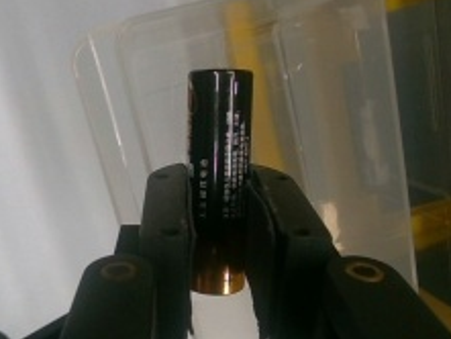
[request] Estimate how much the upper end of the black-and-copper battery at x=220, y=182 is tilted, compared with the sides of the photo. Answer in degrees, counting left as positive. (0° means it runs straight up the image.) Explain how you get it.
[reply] Ends: upper x=220, y=70; lower x=219, y=293
Result: 0
